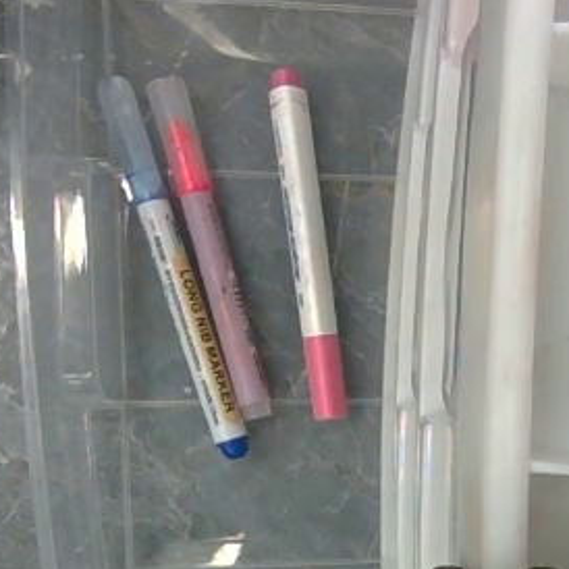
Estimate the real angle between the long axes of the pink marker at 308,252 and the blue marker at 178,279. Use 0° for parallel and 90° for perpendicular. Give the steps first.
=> Ends: upper 283,69; lower 331,419
Axis, lower to upper (right, down, forward): [-0.12, -0.99, 0.11]
Other ends: upper 110,78; lower 239,458
Other axis, lower to upper: [-0.28, -0.96, 0.07]
Result: 10°
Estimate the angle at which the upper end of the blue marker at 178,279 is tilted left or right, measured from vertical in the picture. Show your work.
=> Ends: upper 110,78; lower 239,458
Result: 19° left
